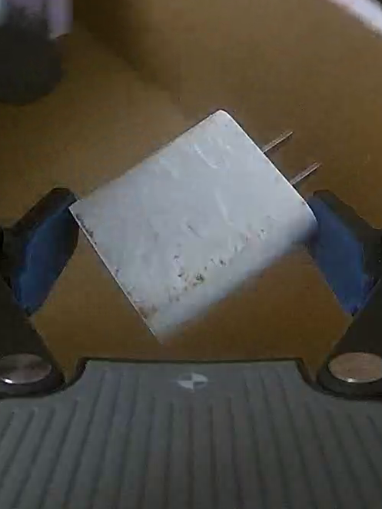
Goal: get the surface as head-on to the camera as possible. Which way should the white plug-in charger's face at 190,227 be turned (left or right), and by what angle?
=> Turn it right by 3°.
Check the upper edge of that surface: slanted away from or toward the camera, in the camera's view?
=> Away.
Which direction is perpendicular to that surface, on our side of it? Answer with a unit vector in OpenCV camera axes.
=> x=-0.05, y=-0.29, z=-0.96
